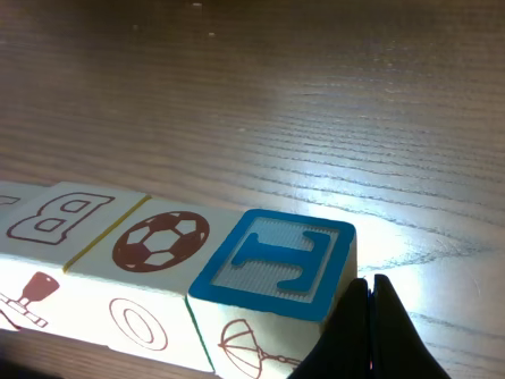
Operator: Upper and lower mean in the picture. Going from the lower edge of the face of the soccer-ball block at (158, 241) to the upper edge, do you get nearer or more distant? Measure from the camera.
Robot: more distant
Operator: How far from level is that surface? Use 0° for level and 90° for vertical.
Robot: 74°
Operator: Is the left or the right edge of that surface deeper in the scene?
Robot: the left edge
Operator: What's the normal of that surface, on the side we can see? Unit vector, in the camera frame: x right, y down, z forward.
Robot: (-0.20, -0.82, -0.54)
